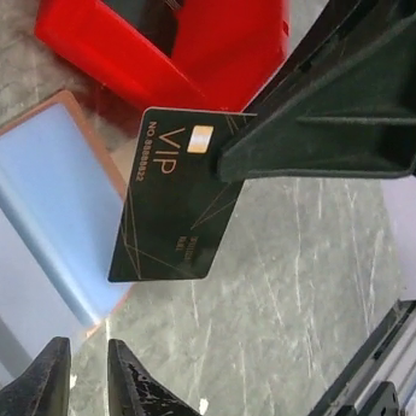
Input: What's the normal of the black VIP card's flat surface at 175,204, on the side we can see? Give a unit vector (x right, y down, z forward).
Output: [0.40, 0.52, -0.76]
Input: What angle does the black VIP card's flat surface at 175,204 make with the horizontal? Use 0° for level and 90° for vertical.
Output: 51 degrees
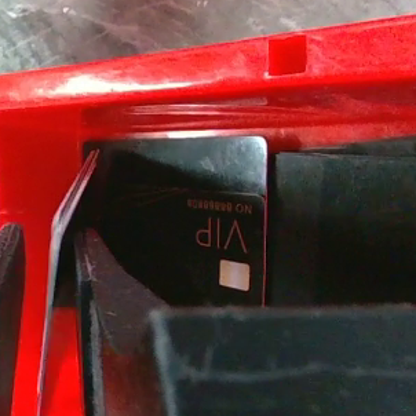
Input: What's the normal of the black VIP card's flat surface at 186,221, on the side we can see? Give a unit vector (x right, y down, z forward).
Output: [-0.46, 0.02, -0.89]
